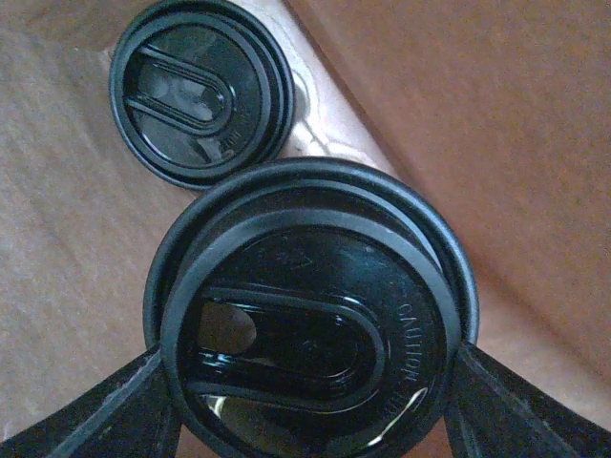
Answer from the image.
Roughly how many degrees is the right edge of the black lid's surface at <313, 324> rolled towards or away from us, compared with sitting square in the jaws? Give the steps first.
Normal (right, down, forward): x=0.02, y=0.15, z=-0.99
Line between the fingertips: x=1.00, y=-0.01, z=-0.01
Result: 2° away from us.
